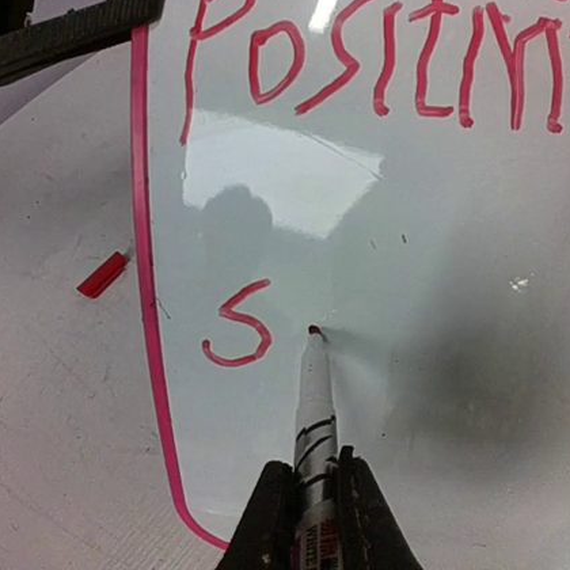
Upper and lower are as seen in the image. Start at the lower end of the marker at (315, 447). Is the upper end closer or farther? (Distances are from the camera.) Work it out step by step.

Ends: upper (314, 326); lower (317, 569)
Axis, lower to upper (right, down, forward): (0.05, -0.41, 0.91)
Result: Farther.

